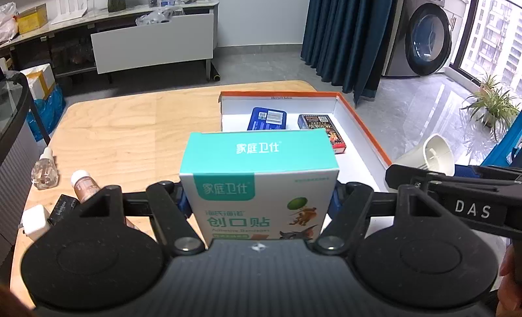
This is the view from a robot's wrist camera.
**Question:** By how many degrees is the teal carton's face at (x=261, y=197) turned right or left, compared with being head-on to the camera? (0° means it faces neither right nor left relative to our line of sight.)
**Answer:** 3° right

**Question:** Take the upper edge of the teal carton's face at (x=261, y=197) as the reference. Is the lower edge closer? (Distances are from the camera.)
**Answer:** No

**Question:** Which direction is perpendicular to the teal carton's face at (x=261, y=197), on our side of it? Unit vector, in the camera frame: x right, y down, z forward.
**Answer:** [0.03, 0.66, -0.75]

